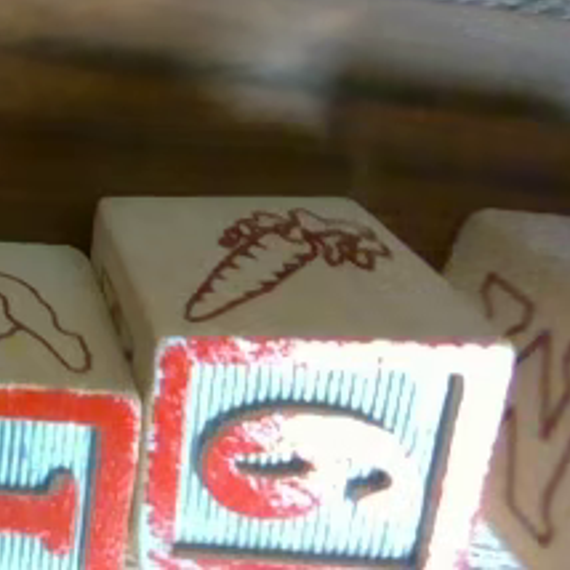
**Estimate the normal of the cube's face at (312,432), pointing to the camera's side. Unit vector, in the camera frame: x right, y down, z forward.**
(0.37, 0.40, -0.83)

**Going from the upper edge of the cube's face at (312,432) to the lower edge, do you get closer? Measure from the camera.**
Nope.

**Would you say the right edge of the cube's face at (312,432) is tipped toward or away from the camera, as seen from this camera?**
Away.

